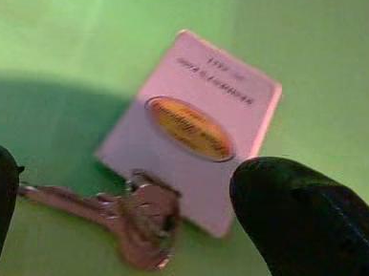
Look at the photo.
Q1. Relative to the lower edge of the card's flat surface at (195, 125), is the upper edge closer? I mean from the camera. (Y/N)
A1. N

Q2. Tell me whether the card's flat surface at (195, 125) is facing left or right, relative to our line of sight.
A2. right

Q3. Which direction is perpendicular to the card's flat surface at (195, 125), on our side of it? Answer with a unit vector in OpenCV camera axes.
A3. x=0.39, y=-0.50, z=-0.78

